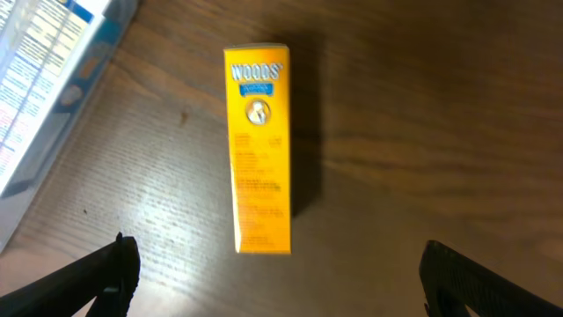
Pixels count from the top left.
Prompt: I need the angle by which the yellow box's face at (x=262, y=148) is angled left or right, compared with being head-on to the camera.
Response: 6° left

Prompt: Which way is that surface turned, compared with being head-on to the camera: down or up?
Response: Down

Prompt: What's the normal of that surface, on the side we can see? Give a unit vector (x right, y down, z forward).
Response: x=-0.03, y=0.19, z=-0.98

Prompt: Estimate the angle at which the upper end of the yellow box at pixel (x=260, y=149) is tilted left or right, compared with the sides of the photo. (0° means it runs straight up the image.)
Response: 2° left

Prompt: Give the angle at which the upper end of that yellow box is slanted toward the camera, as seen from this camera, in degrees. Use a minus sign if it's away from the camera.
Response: 10

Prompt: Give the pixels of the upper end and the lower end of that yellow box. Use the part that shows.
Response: (x=257, y=43) and (x=263, y=254)

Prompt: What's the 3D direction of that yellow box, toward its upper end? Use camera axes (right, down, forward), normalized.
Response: x=-0.01, y=-0.98, z=-0.19

